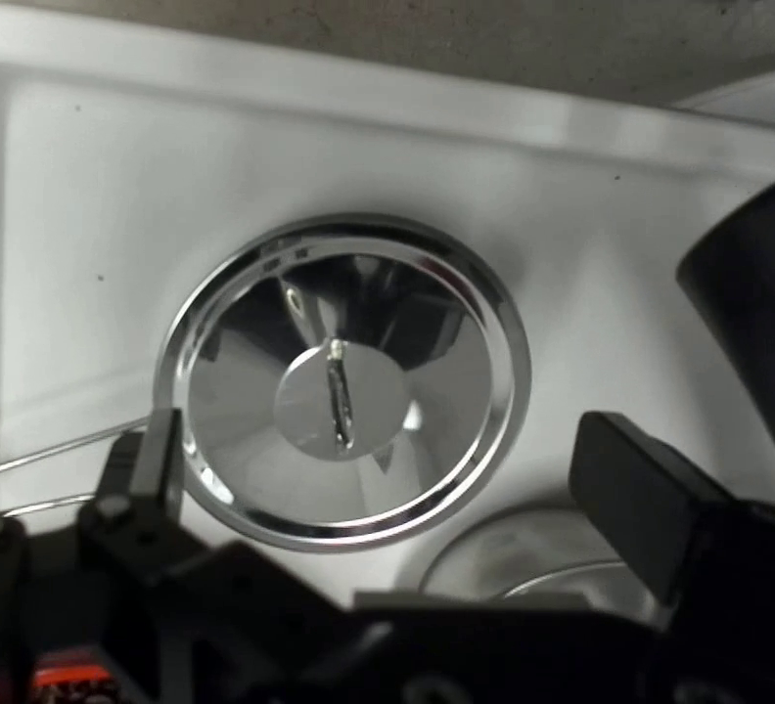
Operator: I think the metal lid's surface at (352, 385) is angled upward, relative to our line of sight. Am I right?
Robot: no
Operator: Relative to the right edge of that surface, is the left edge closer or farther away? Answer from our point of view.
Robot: closer
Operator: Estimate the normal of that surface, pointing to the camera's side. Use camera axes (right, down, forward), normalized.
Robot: (0.19, 0.36, -0.92)
